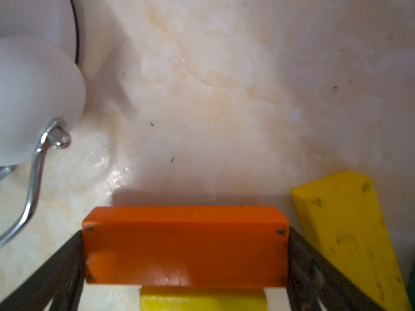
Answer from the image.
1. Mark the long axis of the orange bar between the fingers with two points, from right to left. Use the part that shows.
293,247 and 77,249
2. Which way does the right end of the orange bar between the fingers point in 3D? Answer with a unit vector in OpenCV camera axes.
x=0.99, y=-0.04, z=0.10
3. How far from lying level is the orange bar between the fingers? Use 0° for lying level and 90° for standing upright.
2 deg
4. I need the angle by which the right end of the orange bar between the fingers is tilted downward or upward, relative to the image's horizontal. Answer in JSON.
{"direction": "up", "degrees": 1}
